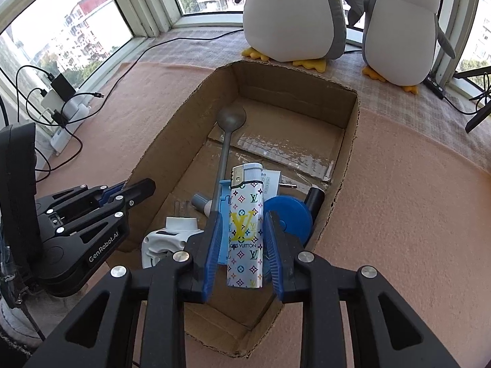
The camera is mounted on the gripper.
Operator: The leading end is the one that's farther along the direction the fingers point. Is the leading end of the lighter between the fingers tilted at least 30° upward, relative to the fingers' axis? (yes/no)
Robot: Yes
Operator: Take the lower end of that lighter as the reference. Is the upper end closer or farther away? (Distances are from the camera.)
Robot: Farther away
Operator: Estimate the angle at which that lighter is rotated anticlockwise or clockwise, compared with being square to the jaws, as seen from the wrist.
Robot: Clockwise by 1°
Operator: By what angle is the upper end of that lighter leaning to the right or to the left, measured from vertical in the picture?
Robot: Right by 1°
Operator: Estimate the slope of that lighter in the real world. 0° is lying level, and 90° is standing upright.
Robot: 4°
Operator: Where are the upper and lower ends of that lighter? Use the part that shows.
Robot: column 247, row 162 and column 245, row 287
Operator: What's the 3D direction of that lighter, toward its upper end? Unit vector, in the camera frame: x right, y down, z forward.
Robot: x=0.01, y=-0.94, z=0.33
